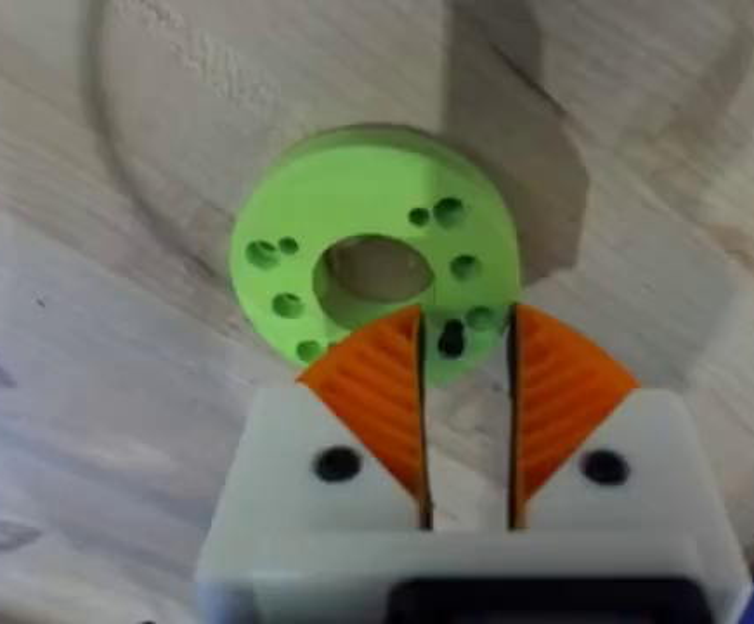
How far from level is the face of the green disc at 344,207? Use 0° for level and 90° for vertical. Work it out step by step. Normal (right, down, forward): (-0.12, 0.58, -0.81)
Up: (-0.11, 0.59, -0.80)
Result: 1°.
